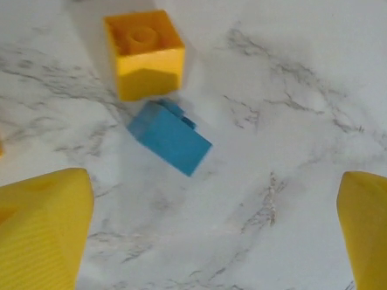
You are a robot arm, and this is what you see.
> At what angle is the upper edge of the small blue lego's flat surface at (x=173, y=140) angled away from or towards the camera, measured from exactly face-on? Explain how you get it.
Normal (right, down, forward): [0.32, 0.19, -0.93]
Result: towards by 11°
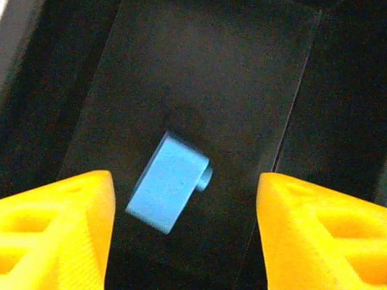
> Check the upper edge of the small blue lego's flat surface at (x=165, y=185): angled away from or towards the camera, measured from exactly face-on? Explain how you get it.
Normal (right, down, forward): [0.09, 0.10, -0.99]
Result: towards
